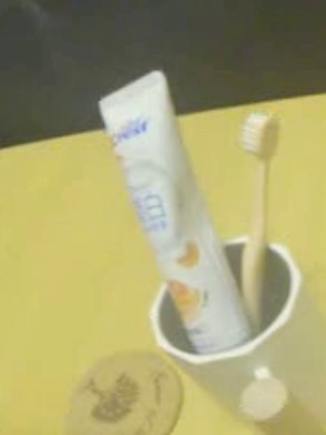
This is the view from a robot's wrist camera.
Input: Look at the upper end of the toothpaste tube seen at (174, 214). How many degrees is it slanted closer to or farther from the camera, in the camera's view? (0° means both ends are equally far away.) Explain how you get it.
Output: Ends: upper (128, 78); lower (230, 348)
Axis, lower to upper (right, down, forward): [-0.32, -0.95, -0.01]
Result: 1 degree closer to the camera
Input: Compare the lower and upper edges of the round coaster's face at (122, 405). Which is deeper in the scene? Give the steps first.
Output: Normal (right, down, forward): [-0.47, -0.68, -0.57]
Result: the upper edge
